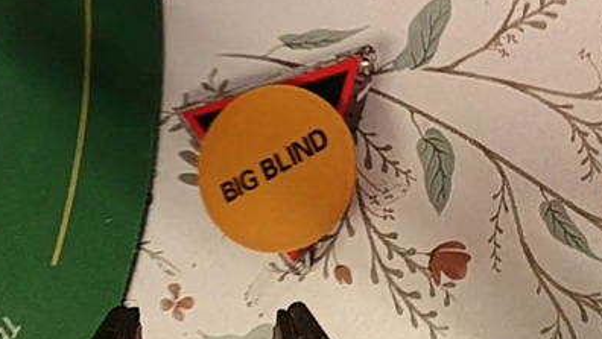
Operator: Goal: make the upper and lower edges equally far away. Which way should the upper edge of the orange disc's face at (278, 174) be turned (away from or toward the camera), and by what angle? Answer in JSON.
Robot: {"turn": "toward", "degrees": 6}
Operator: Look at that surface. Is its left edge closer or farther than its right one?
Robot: farther
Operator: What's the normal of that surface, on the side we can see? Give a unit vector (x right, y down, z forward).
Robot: [-0.34, -0.10, -0.94]
